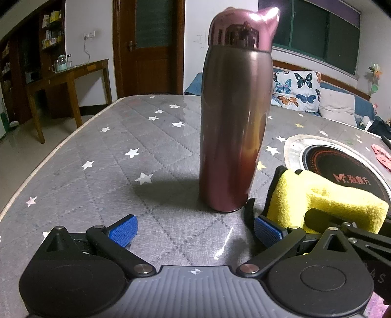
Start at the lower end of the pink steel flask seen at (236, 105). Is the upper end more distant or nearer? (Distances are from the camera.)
nearer

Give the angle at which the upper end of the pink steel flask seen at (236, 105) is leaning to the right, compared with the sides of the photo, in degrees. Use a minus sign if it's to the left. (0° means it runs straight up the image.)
7

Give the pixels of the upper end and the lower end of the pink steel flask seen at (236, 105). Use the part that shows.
(246, 1) and (218, 212)

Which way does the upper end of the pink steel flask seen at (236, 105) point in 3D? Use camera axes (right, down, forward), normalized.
[0.05, -0.85, -0.52]

